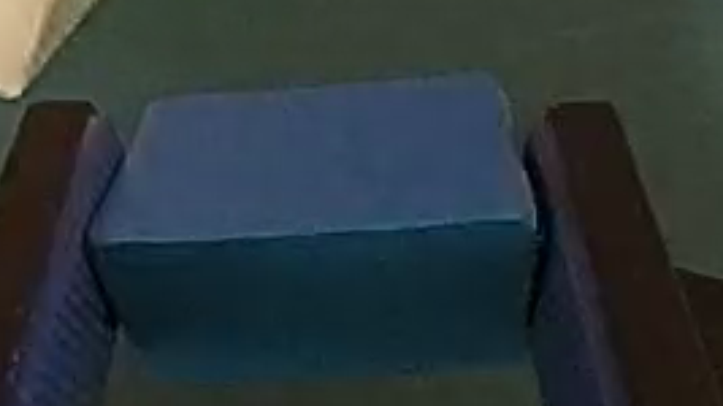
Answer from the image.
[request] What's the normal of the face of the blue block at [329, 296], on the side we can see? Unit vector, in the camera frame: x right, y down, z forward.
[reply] x=0.08, y=0.72, z=-0.69
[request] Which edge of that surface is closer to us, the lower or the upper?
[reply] Upper
